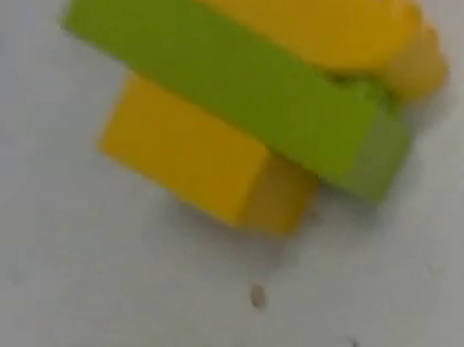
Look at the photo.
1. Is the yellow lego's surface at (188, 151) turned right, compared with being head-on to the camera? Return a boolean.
False
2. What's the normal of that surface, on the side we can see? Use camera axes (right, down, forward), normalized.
[-0.43, -0.11, -0.89]
